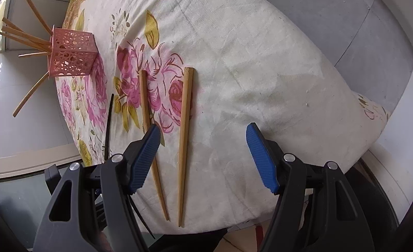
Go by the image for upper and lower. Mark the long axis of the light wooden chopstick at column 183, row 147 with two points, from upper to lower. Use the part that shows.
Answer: column 189, row 67 and column 180, row 226
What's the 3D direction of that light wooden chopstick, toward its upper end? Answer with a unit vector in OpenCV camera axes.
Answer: (0.10, -0.93, -0.35)
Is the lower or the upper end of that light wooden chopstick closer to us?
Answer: The upper end
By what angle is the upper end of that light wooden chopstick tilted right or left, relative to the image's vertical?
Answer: 3° right
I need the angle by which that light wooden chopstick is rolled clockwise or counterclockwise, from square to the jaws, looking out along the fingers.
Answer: 5° clockwise
